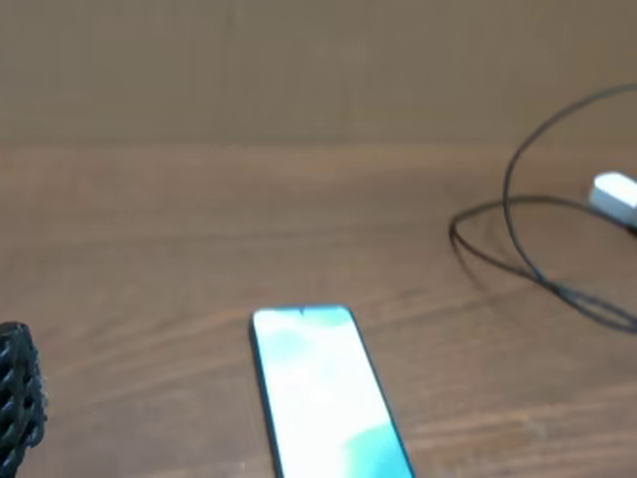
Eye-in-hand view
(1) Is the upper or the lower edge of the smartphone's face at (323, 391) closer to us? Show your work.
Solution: Normal (right, down, forward): (0.16, -0.79, -0.59)
Result: the lower edge
